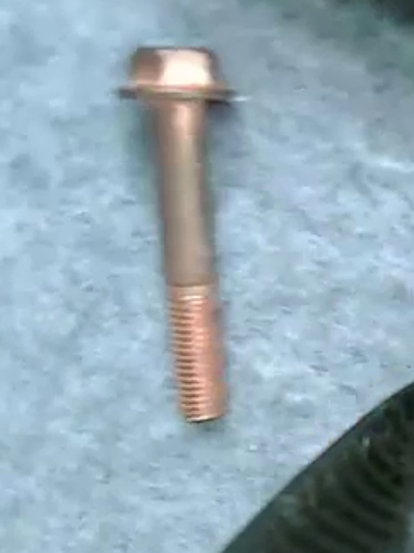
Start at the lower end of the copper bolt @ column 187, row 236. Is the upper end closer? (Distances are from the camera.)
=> yes
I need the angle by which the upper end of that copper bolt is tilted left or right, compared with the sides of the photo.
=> 4° left
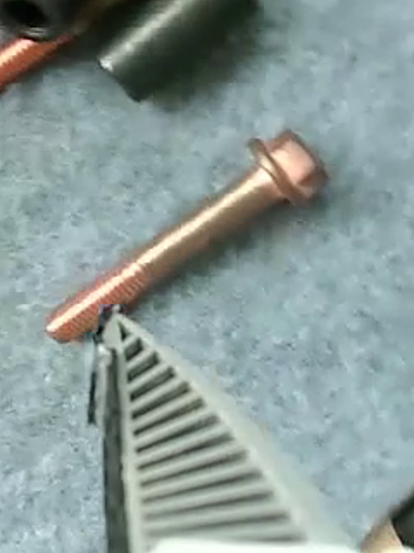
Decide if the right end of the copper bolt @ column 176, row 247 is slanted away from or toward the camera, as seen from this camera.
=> toward
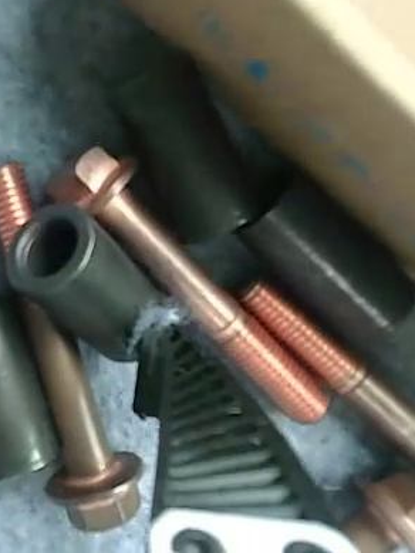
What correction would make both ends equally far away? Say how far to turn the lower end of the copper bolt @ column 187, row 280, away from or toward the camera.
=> turn it 26° toward the camera
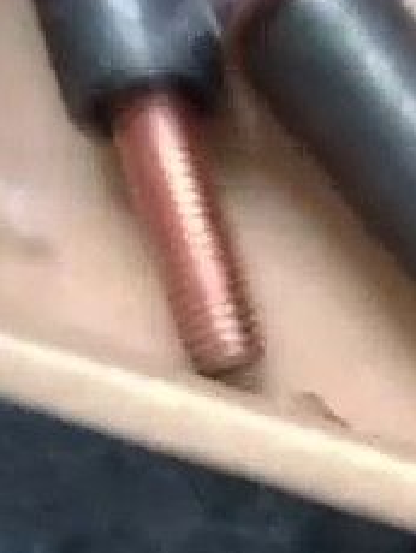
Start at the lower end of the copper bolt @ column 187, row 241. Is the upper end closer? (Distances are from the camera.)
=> no
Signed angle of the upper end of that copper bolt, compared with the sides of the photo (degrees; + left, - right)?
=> 19
